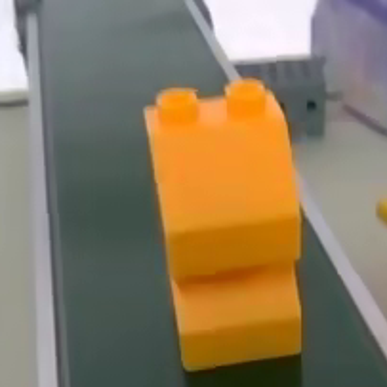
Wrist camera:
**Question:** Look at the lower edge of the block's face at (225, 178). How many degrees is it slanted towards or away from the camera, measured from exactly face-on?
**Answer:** Towards the camera by 9°

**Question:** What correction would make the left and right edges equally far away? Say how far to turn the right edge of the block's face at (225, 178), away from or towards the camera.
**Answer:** Turn it towards the camera by 4°

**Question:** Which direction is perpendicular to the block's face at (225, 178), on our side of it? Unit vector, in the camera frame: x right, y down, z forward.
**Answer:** [0.02, -0.15, -0.99]

